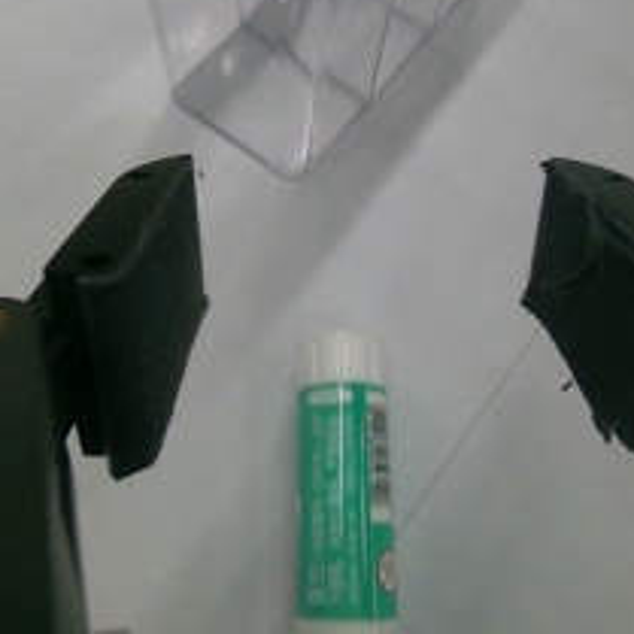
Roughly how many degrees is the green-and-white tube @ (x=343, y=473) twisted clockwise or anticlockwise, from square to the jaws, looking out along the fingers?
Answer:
1° anticlockwise
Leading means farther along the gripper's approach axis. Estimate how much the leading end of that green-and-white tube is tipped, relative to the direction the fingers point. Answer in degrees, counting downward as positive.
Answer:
-48
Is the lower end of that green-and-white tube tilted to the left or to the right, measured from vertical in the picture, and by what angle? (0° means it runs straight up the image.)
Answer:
1° right
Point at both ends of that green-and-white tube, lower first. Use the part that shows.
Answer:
(x=346, y=633) and (x=340, y=331)
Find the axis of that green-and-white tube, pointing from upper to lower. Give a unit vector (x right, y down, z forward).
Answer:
[0.01, 0.94, -0.35]
